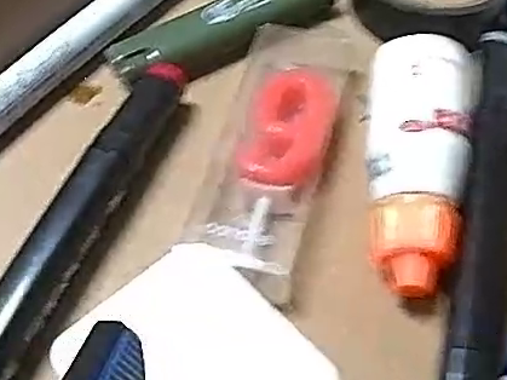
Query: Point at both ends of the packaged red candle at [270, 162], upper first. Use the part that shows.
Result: [310, 31] and [231, 292]
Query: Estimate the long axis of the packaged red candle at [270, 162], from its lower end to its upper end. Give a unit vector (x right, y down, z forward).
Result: (0.25, -0.82, 0.51)
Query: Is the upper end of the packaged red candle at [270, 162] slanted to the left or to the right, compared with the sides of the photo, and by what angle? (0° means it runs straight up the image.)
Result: right by 17 degrees
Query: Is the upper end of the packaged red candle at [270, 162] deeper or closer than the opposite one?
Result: deeper
